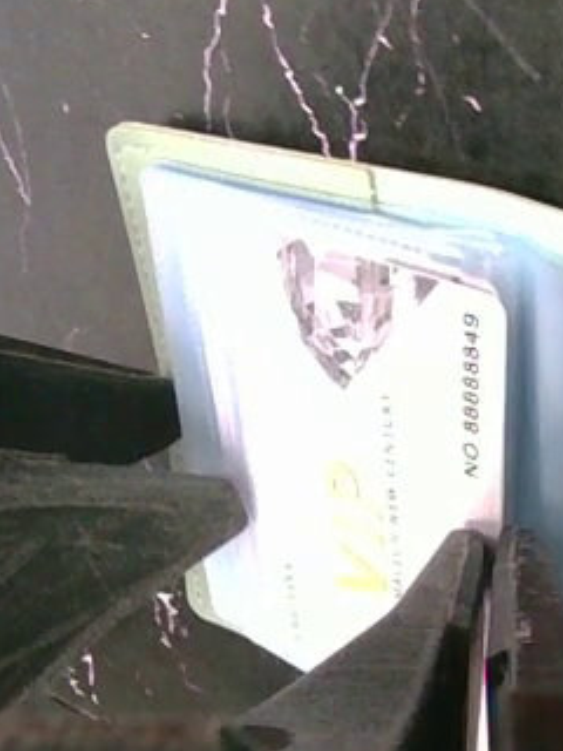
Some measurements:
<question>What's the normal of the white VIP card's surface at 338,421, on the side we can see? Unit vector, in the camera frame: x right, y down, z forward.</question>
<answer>(-0.71, 0.31, -0.63)</answer>
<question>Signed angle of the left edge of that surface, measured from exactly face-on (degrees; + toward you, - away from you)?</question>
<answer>-46</answer>
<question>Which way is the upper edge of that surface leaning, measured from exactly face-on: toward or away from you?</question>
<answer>Toward</answer>
